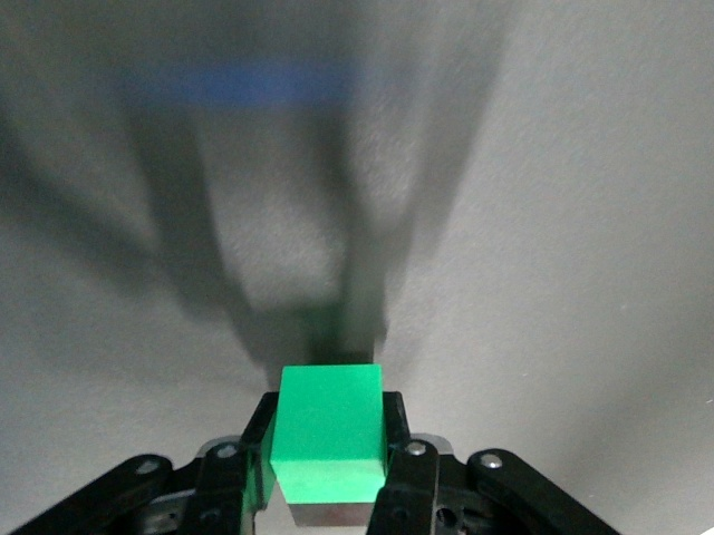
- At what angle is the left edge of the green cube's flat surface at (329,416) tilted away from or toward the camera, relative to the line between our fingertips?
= 1° toward.
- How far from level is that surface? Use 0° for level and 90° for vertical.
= 88°.
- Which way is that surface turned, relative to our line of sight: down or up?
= Up.
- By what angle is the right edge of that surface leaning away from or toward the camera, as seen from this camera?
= 4° toward.
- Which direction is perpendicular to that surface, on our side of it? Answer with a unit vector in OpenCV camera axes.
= x=-0.01, y=-0.74, z=-0.68
